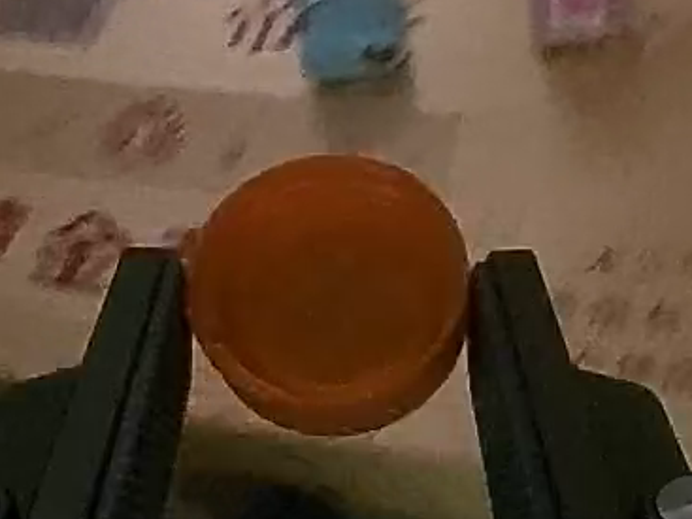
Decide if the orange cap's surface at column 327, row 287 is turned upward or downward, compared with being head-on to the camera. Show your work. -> Normal (right, down, forward): x=-0.09, y=-0.35, z=-0.93
Result: upward
